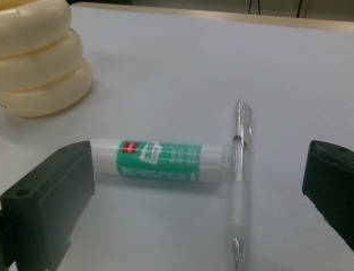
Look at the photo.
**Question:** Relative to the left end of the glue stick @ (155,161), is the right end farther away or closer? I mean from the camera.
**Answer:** closer

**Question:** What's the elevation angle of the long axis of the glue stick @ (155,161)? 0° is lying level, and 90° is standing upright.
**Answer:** 1 deg

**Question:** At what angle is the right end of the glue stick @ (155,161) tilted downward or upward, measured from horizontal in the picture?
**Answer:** 3 deg down

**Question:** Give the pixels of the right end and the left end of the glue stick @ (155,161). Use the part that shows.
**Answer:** (221,164) and (87,156)

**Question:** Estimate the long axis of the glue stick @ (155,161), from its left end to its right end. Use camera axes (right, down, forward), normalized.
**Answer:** [0.98, 0.03, -0.21]

